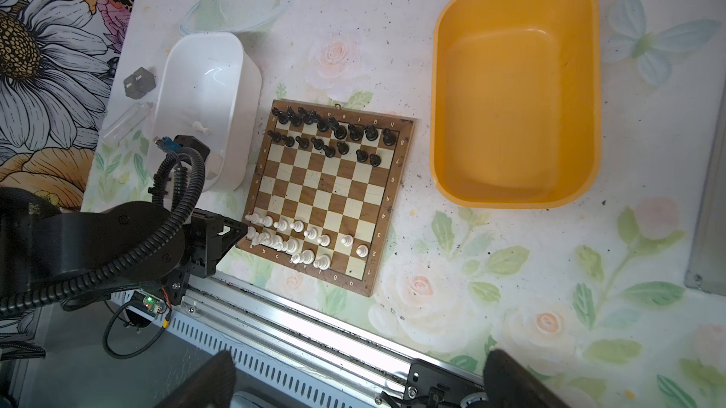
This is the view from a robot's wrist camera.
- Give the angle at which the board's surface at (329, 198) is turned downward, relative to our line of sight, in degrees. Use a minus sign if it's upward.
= -10
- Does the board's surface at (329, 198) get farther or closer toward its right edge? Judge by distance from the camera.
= closer
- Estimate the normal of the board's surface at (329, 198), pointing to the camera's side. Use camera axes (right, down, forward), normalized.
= x=-0.27, y=-0.14, z=-0.95
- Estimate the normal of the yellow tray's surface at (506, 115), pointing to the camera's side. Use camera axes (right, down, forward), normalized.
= x=-0.27, y=-0.13, z=-0.95
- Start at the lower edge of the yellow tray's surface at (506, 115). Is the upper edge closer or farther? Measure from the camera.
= farther
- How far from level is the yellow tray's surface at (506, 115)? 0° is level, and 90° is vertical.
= 0°
